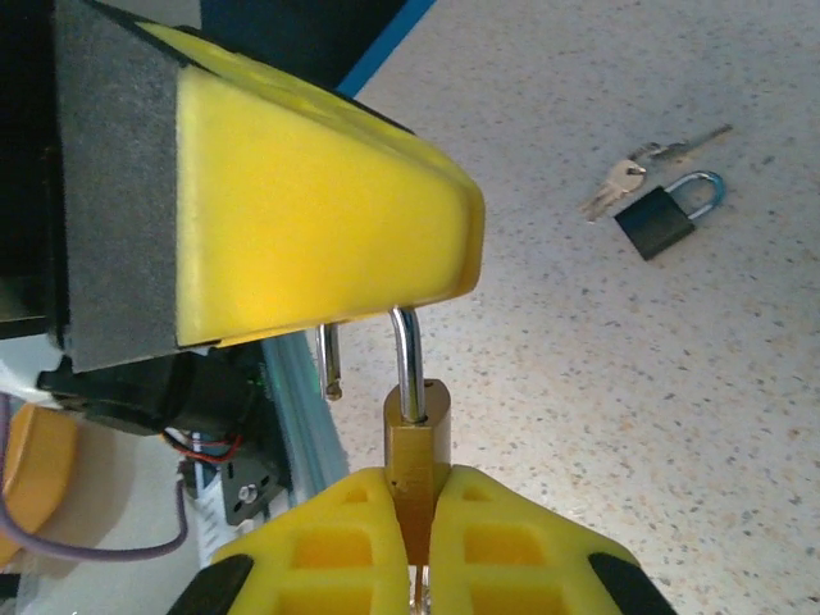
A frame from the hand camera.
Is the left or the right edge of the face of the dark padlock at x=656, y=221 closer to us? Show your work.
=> Normal (right, down, forward): [-0.62, -0.37, -0.69]
Result: The right edge
